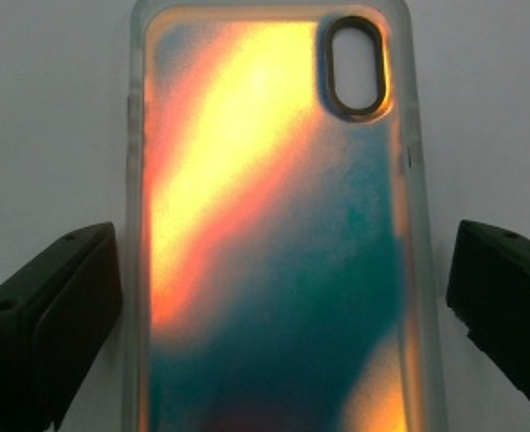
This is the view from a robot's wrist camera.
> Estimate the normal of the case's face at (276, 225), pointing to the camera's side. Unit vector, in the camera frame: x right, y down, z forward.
x=0.10, y=-0.13, z=-0.99
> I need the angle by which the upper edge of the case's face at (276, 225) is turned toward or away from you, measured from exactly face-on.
6° away
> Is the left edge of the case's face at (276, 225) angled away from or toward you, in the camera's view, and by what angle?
8° toward
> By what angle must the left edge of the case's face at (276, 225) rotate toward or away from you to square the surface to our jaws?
Turn it 3° away from me
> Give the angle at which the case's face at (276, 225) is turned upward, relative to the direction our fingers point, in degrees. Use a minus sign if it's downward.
25
